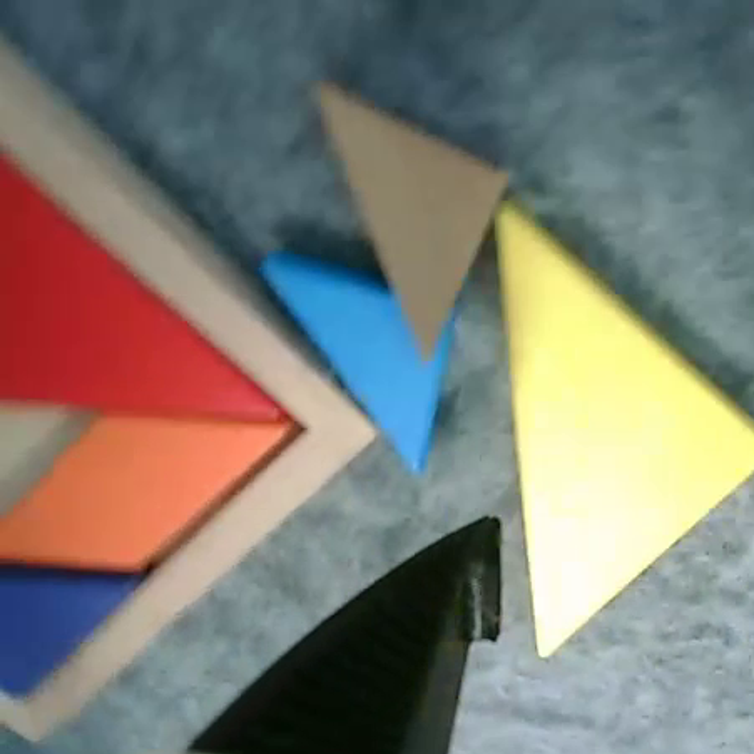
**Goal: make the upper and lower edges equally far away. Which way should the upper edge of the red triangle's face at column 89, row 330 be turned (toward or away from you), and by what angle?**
turn it away from me by 21 deg

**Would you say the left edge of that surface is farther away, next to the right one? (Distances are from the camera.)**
yes

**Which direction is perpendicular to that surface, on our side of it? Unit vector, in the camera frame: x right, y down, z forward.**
(-0.22, 0.36, -0.91)

